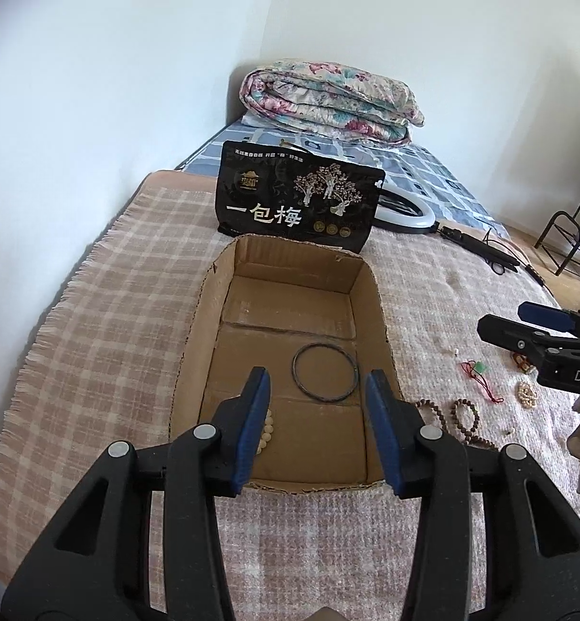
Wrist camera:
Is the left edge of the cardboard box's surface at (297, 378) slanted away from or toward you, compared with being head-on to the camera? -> toward
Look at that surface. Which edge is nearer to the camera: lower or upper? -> lower
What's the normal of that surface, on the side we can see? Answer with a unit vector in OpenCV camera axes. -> (0.16, -0.66, -0.74)
